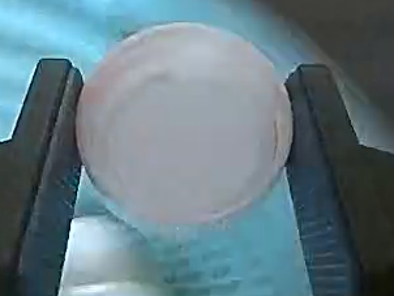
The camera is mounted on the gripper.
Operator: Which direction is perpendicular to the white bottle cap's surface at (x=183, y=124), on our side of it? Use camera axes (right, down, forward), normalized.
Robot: x=0.04, y=-0.03, z=-1.00
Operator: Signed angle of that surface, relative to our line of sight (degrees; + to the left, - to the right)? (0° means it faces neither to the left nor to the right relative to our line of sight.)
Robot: -2
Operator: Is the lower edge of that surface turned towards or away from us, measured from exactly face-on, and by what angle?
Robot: 4 deg towards.
